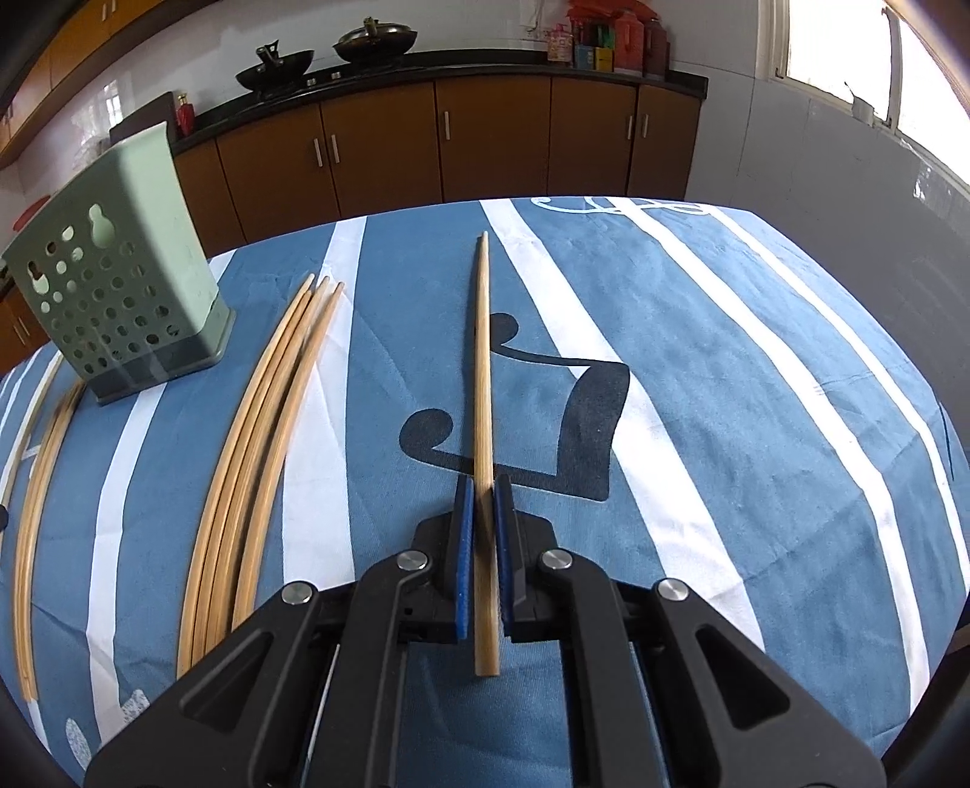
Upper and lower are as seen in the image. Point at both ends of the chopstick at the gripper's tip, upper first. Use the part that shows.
x=482, y=232 and x=485, y=676
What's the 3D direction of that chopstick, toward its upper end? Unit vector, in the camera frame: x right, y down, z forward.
[-0.01, -0.76, 0.65]
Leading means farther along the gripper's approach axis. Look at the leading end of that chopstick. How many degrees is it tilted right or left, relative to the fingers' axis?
Left by 1 deg.
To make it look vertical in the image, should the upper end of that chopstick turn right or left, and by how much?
0 deg.
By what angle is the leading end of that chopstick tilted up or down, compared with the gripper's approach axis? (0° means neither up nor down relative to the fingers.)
Up by 35 deg.
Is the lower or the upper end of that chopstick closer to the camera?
Lower.
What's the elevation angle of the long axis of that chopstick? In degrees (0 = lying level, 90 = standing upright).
0 deg.
